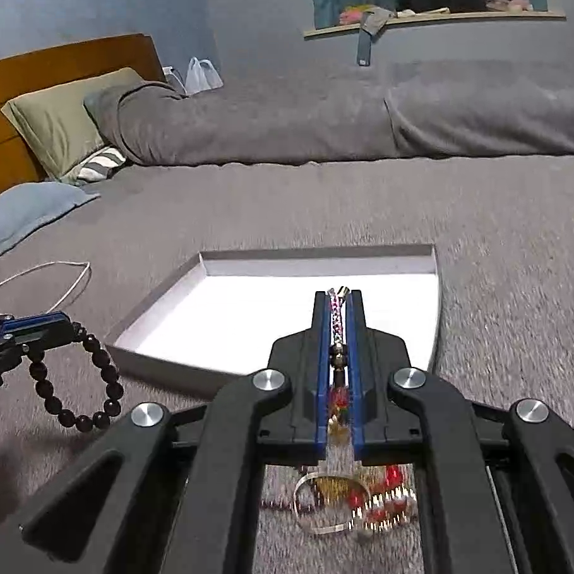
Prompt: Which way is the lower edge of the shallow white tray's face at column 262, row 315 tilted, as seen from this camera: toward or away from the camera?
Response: toward the camera

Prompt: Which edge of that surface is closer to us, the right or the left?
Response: the right edge

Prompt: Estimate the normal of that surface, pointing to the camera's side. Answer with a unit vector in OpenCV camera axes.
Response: [-0.24, -0.82, -0.52]

